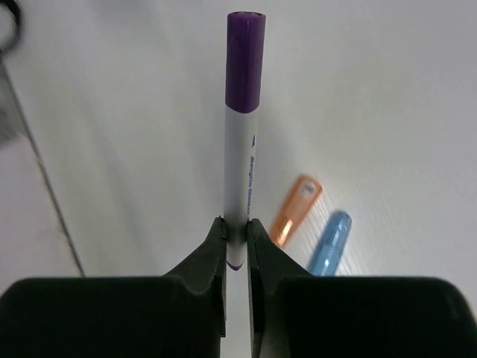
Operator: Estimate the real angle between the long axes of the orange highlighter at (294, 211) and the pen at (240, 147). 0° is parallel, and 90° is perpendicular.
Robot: 35 degrees
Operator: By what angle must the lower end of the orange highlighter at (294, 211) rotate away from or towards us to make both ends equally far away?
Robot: Turn it towards us by 8 degrees
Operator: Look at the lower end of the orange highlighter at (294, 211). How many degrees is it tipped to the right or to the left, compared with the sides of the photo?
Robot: Left by 31 degrees
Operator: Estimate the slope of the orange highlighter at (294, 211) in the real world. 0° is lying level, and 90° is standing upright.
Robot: 4 degrees
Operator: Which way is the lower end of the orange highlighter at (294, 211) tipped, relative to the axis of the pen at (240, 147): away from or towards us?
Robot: Towards
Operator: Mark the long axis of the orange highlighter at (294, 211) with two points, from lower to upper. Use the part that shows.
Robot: (274, 244) and (314, 179)
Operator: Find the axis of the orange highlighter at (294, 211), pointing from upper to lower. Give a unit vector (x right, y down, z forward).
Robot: (-0.49, 0.86, 0.13)
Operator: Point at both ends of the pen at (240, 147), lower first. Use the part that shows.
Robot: (235, 270) and (246, 12)
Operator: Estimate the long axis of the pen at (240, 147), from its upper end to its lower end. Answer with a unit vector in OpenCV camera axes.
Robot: (-0.03, 0.85, 0.53)
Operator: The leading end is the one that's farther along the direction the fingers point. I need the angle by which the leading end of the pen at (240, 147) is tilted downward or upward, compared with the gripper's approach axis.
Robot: Up by 73 degrees
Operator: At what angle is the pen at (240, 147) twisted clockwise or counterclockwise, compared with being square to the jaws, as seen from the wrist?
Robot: CW by 3 degrees
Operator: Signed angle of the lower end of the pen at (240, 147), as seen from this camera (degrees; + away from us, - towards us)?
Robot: 31
